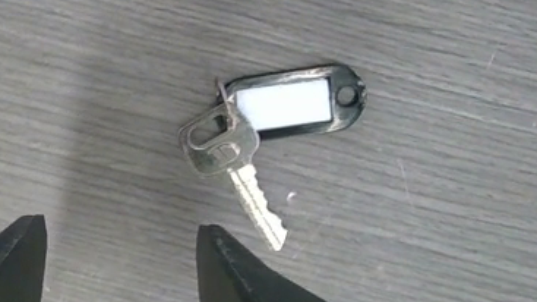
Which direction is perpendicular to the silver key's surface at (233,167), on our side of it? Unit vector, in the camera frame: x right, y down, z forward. (0.02, 0.25, -0.97)
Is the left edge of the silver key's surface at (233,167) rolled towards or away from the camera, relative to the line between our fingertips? Away
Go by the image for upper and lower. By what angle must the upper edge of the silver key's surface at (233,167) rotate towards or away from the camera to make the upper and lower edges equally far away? Turn it 16 deg away from the camera
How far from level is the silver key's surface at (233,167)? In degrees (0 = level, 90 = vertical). 11 deg
